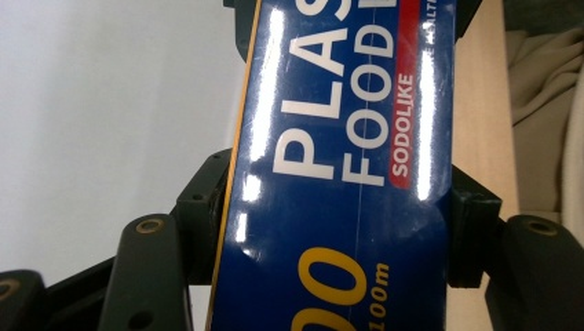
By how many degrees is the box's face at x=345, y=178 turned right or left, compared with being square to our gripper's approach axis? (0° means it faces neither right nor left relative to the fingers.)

Left by 5°.

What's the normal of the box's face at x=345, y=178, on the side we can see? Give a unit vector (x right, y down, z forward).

x=-0.08, y=-0.14, z=-0.99

